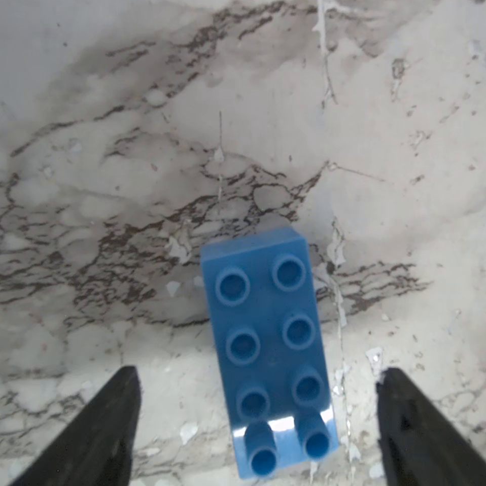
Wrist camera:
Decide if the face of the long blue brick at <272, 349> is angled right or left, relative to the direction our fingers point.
Right.
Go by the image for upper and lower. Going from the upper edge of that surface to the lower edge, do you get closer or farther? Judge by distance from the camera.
Farther.
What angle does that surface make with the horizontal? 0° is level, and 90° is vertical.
2°.
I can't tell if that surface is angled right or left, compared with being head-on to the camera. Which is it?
Right.
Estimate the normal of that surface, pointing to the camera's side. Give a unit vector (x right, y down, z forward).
(0.09, 0.18, -0.98)
